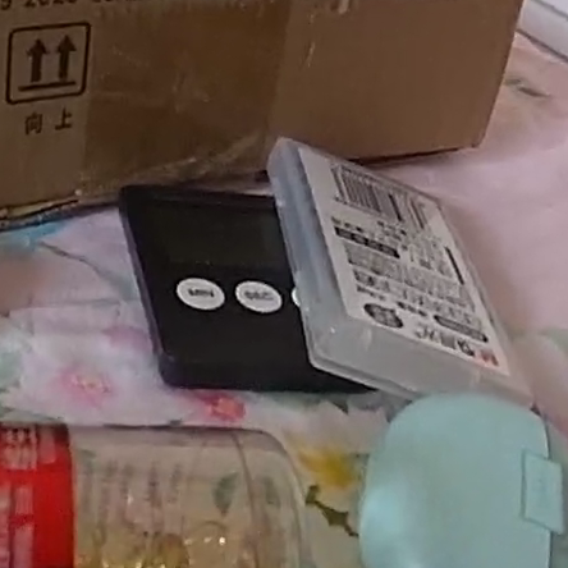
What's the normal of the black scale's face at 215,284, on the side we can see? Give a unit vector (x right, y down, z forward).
[0.26, -0.79, -0.55]

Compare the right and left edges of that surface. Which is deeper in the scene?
Right

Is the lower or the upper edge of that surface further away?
Upper

